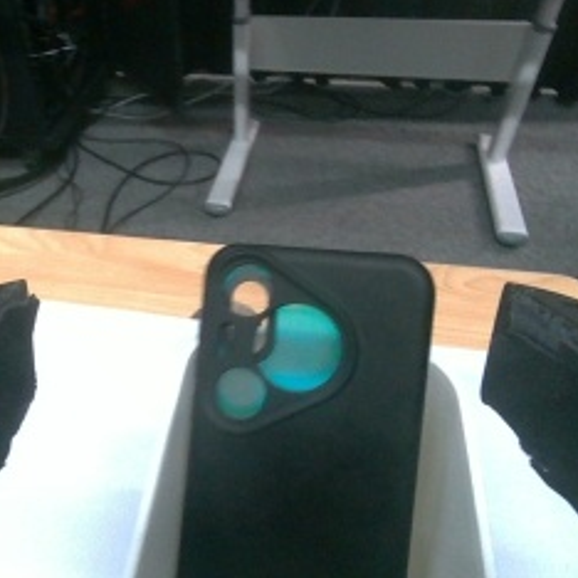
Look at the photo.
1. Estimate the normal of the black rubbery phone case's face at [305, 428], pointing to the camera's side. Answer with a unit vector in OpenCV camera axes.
x=-0.05, y=-0.02, z=-1.00
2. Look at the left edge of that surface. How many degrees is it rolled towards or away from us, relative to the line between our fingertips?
12 deg away
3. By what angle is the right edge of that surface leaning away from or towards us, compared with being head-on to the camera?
1 deg towards
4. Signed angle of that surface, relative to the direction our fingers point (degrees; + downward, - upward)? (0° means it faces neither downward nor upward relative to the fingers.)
-19
